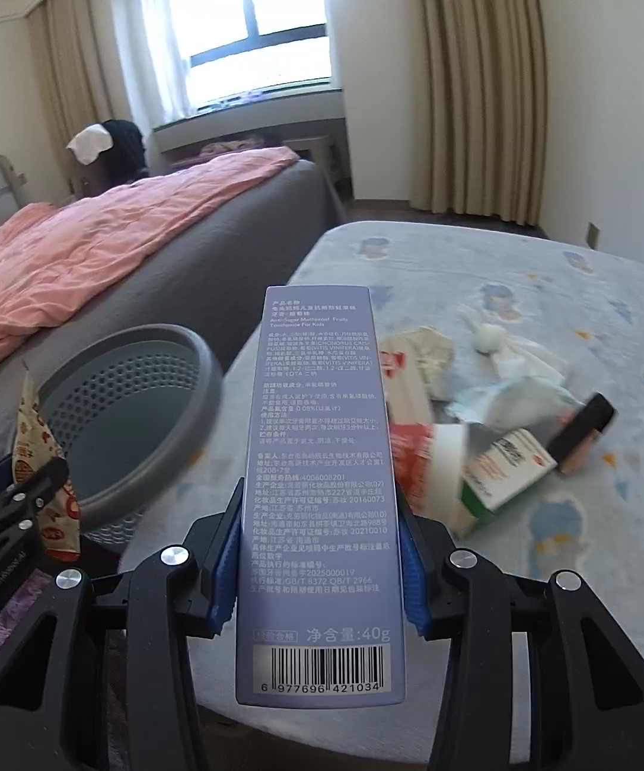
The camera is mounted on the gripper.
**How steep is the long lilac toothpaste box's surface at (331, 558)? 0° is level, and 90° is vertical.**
10 degrees

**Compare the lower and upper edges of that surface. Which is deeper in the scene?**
upper

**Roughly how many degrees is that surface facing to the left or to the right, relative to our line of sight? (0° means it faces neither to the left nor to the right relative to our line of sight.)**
2 degrees right

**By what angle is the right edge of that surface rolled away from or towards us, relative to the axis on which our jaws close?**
0 degrees

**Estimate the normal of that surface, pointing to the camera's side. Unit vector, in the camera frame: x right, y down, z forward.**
x=0.01, y=-0.62, z=-0.79

